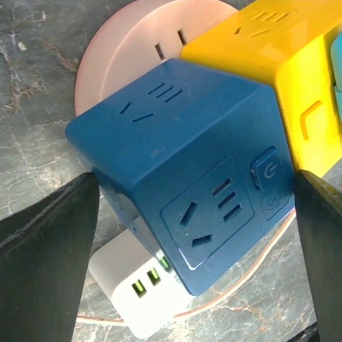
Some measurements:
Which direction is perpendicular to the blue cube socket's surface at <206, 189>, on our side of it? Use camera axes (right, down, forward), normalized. x=0.48, y=0.33, z=-0.81
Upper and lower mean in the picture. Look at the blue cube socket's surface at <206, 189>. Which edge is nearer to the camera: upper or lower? upper
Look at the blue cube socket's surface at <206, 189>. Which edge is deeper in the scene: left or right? right
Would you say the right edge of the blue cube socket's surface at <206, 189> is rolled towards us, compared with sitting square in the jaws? no
